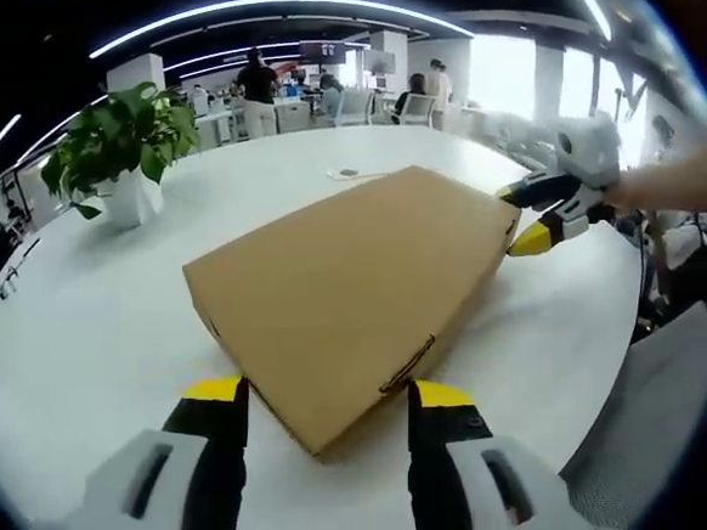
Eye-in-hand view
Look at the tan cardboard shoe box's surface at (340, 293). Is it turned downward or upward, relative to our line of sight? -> upward
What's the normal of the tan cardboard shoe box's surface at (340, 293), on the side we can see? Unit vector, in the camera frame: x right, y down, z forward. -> [0.05, -0.76, -0.65]
